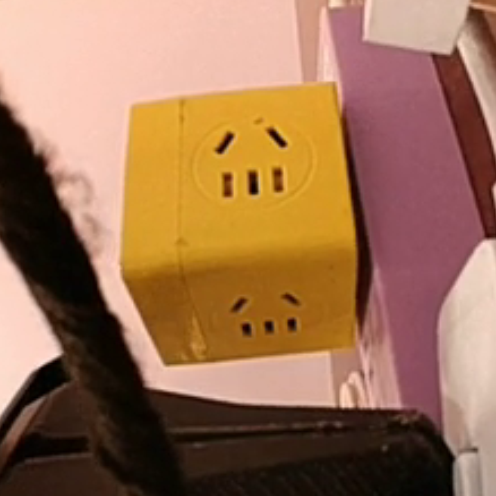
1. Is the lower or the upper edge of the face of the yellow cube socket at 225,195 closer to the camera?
lower
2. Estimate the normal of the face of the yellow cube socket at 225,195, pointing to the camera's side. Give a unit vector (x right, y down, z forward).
[-0.10, -0.52, -0.85]
